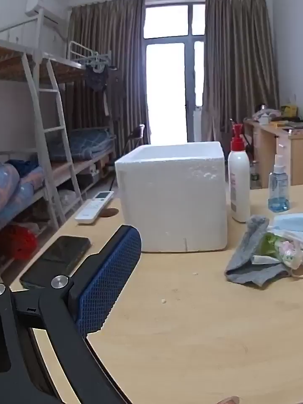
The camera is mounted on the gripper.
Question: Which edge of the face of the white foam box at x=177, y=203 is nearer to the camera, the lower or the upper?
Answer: The upper edge

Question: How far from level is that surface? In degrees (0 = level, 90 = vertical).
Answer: 90°

